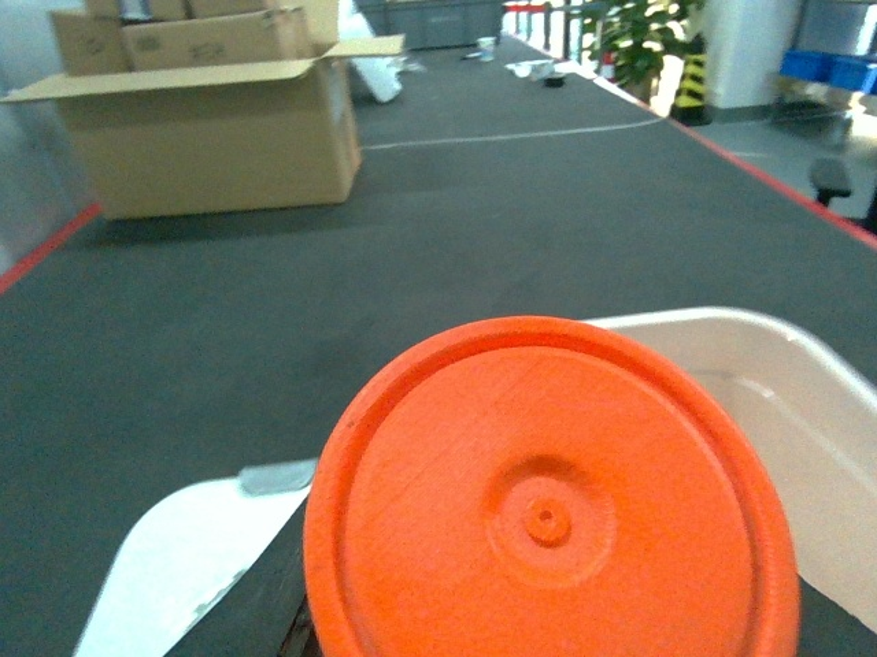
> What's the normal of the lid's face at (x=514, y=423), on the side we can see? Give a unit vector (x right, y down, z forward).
(-0.03, -0.19, -0.98)
